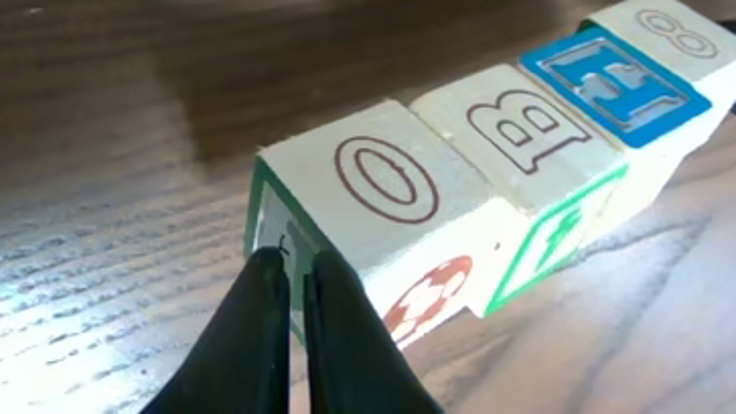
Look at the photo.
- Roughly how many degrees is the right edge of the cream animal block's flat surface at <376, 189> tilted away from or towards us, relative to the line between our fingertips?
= Away by 7 degrees
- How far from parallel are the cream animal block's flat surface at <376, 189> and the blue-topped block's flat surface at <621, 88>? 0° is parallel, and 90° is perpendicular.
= 2 degrees
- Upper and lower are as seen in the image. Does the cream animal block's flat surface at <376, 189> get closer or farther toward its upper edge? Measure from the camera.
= Farther
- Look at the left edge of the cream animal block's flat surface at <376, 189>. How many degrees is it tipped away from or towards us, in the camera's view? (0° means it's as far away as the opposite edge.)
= Towards by 15 degrees
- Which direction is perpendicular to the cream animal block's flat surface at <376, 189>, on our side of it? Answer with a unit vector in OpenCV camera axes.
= x=0.20, y=-0.59, z=-0.79
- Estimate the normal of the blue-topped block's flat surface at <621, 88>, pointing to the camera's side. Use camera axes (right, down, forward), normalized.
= x=0.24, y=-0.58, z=-0.78
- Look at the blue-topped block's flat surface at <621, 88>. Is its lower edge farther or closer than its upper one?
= Closer
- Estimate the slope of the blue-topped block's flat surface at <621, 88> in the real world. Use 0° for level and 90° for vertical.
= 53 degrees
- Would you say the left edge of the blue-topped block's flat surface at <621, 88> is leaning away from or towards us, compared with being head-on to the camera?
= Towards
